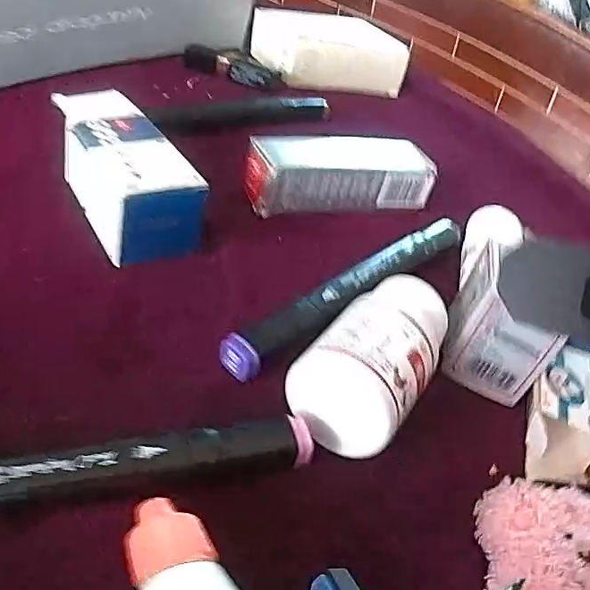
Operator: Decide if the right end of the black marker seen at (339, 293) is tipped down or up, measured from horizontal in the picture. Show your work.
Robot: Ends: right (455, 223); left (222, 366)
Result: up
